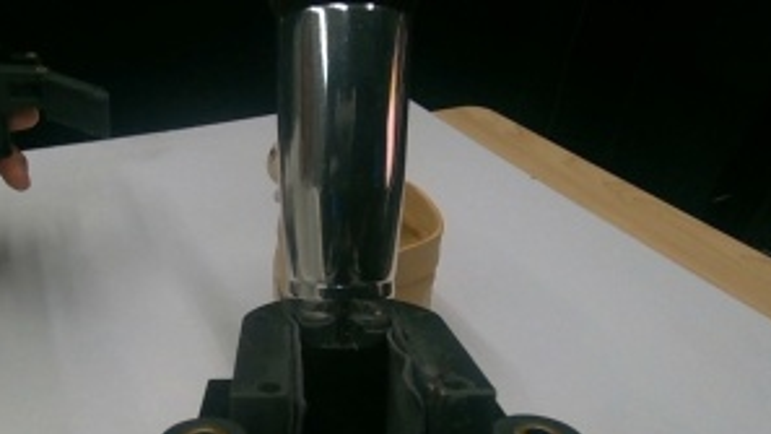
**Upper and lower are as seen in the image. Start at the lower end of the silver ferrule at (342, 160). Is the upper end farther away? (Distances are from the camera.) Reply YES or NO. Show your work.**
Ends: upper (342, 3); lower (342, 300)
Axis, lower to upper (right, down, forward): [-0.01, -0.99, 0.11]
Result: YES

